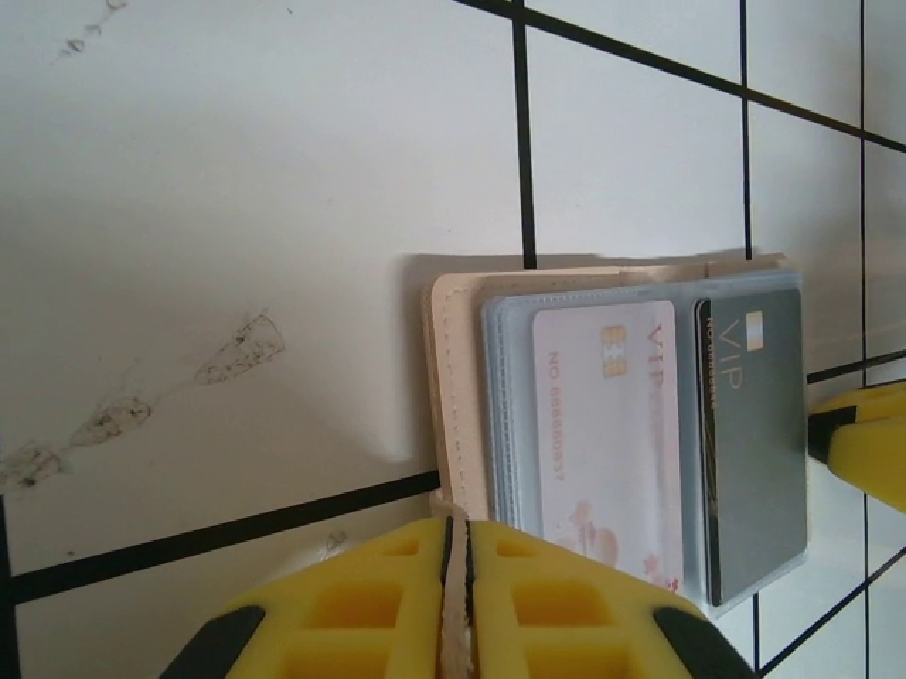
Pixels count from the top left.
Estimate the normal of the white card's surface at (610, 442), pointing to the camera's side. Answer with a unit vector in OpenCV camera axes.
[0.59, 0.01, -0.80]

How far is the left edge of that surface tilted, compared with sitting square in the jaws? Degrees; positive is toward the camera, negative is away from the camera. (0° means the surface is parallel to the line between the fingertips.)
37

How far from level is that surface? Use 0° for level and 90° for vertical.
1 degree

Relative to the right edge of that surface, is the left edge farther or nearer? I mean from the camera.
nearer

